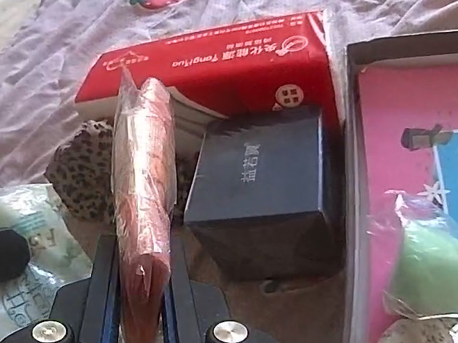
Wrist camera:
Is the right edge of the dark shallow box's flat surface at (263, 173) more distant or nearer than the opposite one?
Nearer
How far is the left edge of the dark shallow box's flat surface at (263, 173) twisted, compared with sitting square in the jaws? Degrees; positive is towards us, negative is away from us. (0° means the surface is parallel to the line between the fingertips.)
-28
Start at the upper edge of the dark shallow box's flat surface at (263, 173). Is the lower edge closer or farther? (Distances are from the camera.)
Closer
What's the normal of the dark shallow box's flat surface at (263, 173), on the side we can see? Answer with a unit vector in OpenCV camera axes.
[-0.34, -0.61, -0.72]
